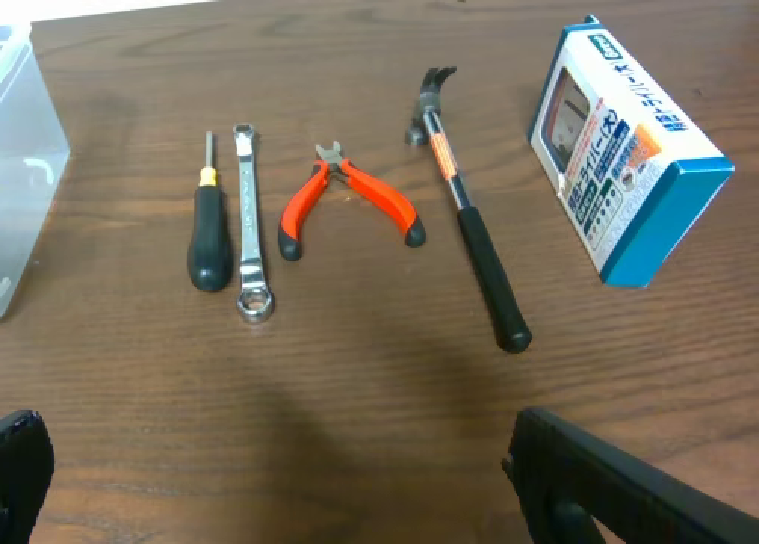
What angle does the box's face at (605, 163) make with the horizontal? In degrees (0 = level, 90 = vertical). 89°
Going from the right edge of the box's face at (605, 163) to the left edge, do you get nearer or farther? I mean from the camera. farther
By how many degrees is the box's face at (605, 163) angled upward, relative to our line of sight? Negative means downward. -3
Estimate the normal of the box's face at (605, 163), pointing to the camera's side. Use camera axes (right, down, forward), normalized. [-0.99, 0.06, -0.12]
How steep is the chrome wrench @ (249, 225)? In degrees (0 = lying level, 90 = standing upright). 1°
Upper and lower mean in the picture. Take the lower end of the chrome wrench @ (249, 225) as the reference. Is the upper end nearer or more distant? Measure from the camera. more distant
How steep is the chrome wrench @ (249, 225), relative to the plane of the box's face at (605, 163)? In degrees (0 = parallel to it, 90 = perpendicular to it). 5°
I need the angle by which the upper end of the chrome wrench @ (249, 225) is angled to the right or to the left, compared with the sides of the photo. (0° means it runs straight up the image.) 4° left
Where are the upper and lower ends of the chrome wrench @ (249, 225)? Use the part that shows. (243, 124) and (256, 322)
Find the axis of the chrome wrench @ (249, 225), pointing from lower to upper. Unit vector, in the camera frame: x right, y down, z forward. [-0.21, -0.75, 0.63]
